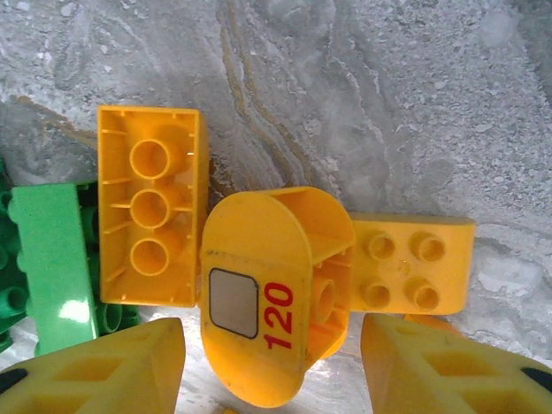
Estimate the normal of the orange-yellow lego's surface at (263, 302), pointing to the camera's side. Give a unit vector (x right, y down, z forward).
x=-0.54, y=0.04, z=-0.84
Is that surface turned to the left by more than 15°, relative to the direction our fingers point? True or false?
true
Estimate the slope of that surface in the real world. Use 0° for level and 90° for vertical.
33°
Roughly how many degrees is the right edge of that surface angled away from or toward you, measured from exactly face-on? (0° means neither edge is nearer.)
36° toward me
